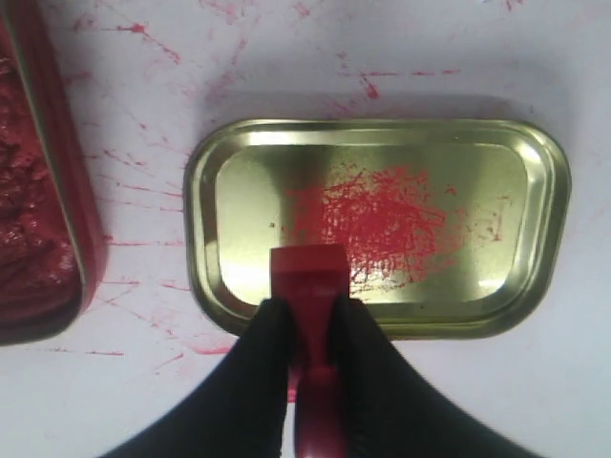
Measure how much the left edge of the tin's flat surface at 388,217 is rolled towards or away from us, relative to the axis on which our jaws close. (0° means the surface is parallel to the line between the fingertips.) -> 3 degrees towards us.
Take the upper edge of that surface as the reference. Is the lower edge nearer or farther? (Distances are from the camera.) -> Farther.
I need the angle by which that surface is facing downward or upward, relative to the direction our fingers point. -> 1 degree upward.
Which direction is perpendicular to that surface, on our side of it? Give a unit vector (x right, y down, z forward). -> x=0.05, y=0.37, z=-0.93
